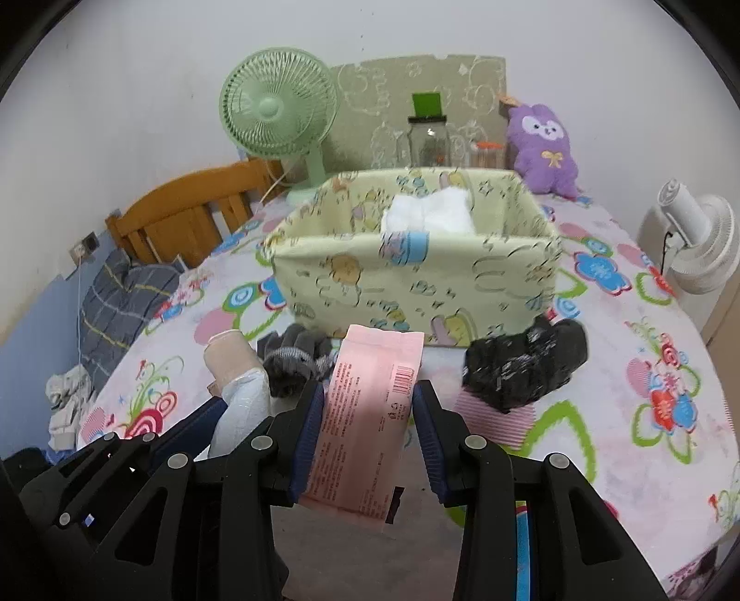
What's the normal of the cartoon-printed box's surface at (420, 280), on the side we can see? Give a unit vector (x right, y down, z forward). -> x=-0.21, y=0.67, z=-0.72
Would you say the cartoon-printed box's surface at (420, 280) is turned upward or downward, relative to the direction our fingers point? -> Downward.
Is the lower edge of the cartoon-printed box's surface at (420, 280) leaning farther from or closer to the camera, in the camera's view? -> Farther from the camera.
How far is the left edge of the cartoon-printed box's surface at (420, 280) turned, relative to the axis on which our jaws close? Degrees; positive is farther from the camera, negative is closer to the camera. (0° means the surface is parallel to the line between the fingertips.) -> 12
